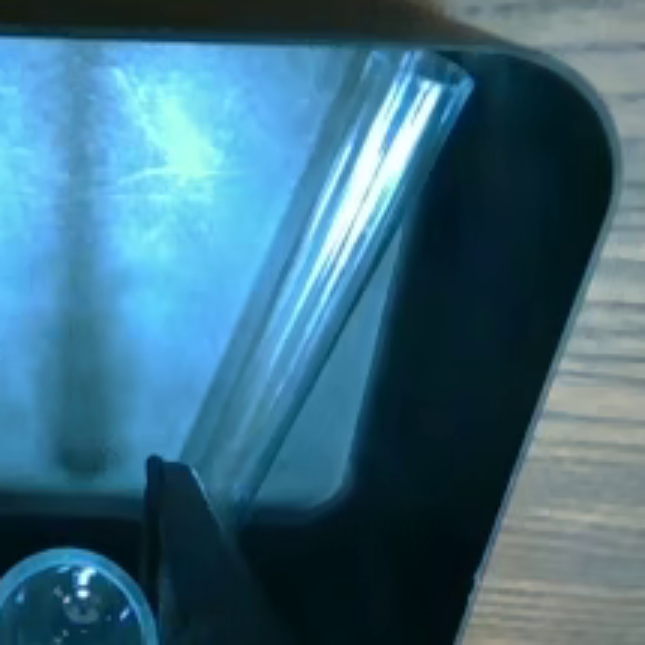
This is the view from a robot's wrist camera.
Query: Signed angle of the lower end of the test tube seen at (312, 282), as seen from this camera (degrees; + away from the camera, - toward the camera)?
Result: 27
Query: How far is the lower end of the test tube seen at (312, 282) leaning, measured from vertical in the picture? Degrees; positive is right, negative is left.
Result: -26
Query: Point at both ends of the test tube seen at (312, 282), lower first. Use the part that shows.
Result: (200, 508) and (426, 51)
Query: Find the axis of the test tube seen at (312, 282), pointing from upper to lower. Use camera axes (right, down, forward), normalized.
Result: (-0.40, 0.79, 0.46)
